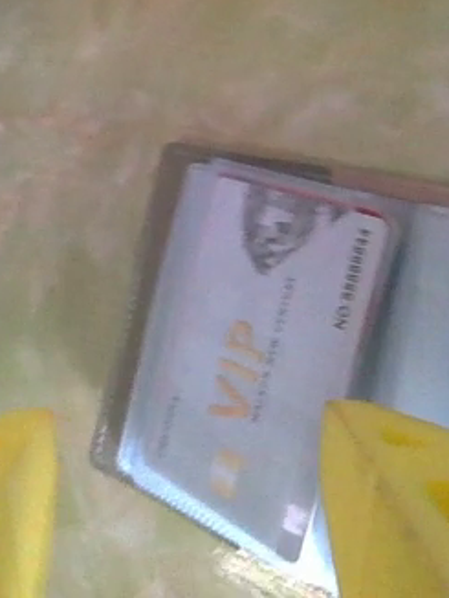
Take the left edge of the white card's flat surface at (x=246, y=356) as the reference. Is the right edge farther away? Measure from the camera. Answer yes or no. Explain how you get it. Normal (right, down, forward): [-0.54, -0.02, -0.84]
Result: No
